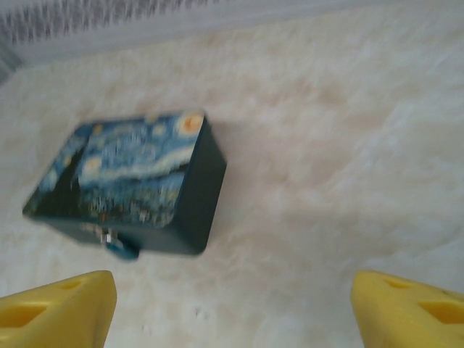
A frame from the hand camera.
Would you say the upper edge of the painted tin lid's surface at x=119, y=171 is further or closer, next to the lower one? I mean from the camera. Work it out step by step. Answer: Normal (right, down, forward): x=-0.28, y=-0.57, z=-0.77
Result: Further.
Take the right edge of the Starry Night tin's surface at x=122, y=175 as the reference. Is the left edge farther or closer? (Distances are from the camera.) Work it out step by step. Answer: Normal (right, down, forward): x=-0.28, y=-0.57, z=-0.77
Result: Farther.
